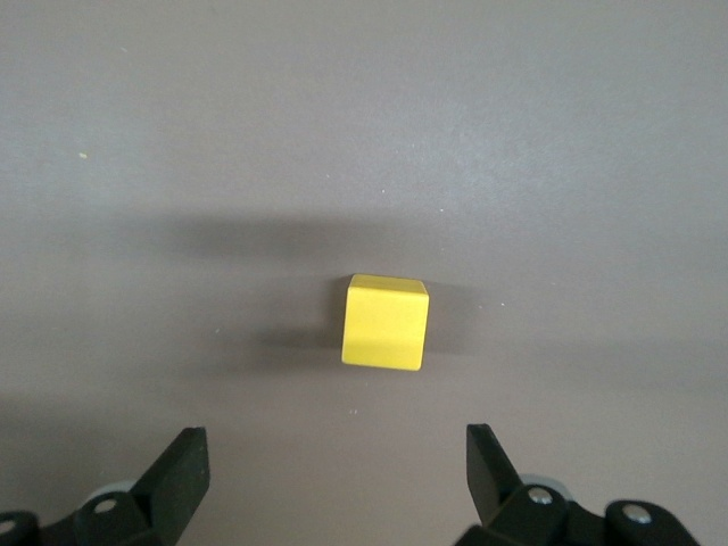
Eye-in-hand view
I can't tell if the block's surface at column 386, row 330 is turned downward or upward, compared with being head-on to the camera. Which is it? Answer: downward
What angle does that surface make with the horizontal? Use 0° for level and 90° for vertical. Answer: 2 degrees
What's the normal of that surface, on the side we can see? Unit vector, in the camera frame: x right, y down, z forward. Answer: x=-0.08, y=0.18, z=-0.98
